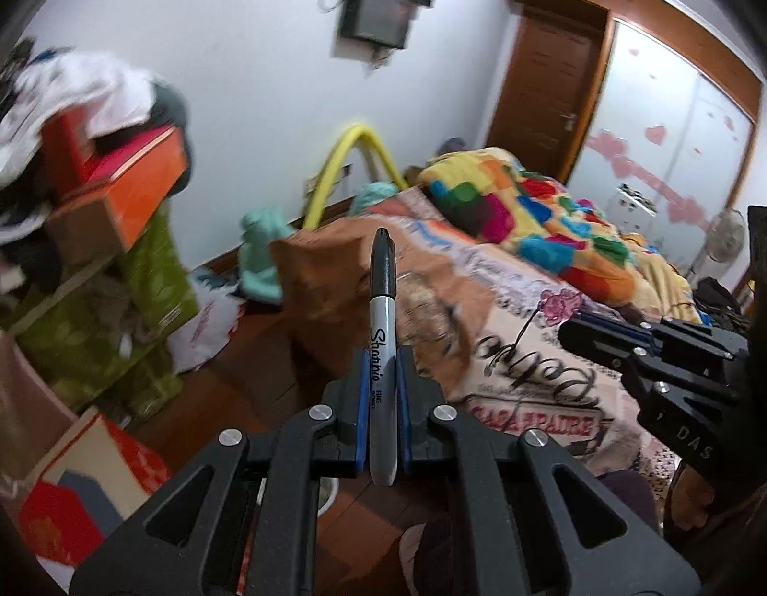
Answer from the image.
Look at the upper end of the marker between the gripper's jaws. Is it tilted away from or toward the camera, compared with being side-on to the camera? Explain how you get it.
Ends: upper (383, 227); lower (384, 485)
Axis, lower to upper (right, down, forward): [0.00, -0.84, 0.54]
Result: away
